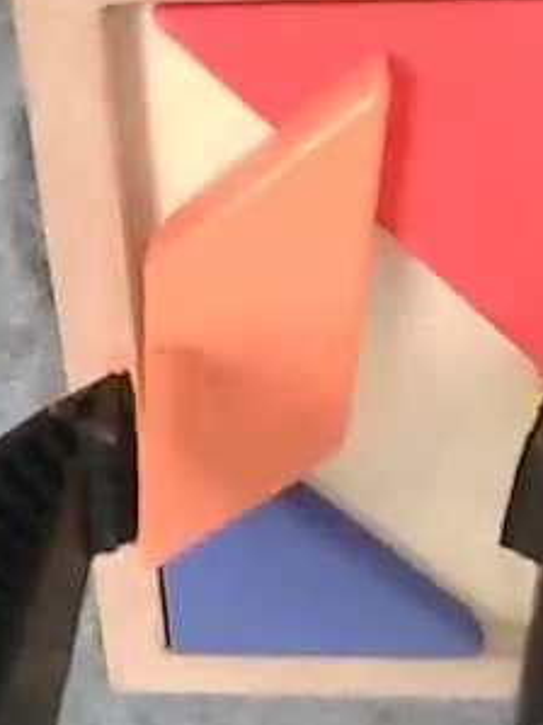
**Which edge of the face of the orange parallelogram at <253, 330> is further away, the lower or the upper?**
Lower

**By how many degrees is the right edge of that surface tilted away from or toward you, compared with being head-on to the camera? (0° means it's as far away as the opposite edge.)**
1 degree toward

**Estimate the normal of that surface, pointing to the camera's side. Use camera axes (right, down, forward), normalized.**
[0.00, 0.54, -0.84]

